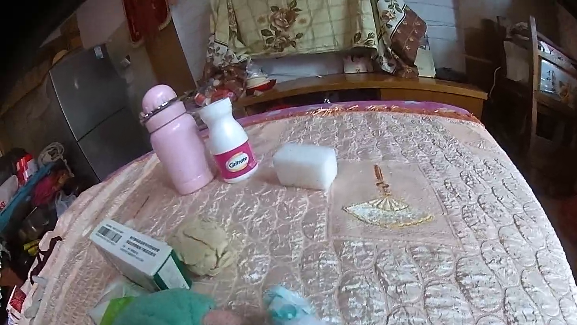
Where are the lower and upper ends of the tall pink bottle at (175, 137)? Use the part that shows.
(200, 188) and (154, 86)
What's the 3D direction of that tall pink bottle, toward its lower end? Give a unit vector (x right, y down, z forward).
[0.27, 0.90, 0.34]
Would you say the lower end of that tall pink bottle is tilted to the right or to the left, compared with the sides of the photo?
right
